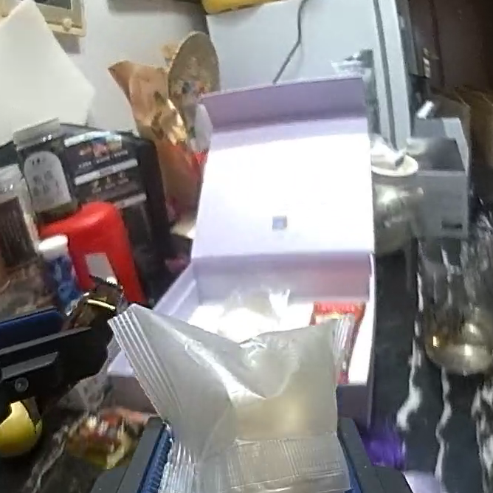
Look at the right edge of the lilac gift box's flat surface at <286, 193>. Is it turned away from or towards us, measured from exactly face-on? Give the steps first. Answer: Normal (right, down, forward): [-0.29, -0.45, -0.85]
Result: towards
